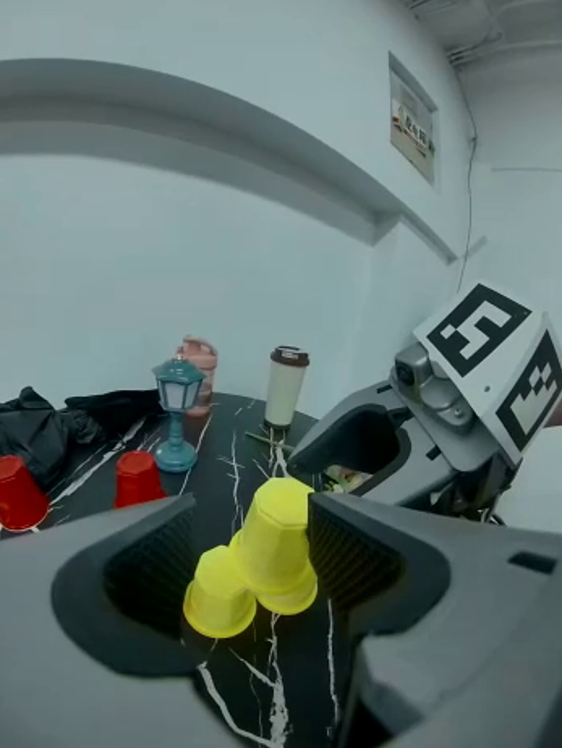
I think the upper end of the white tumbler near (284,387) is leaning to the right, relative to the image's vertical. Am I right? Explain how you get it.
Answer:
Ends: upper (292,346); lower (276,428)
Result: Yes.
